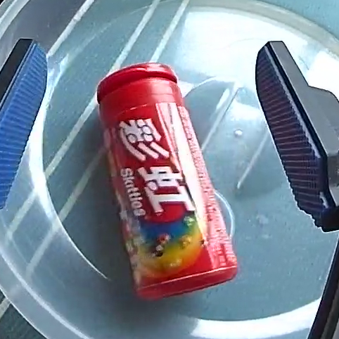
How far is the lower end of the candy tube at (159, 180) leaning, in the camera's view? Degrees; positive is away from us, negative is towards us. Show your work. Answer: Ends: lower (187, 293); upper (133, 64)
Axis, upper to lower (right, down, forward): (0.22, 0.93, -0.29)
Result: -17
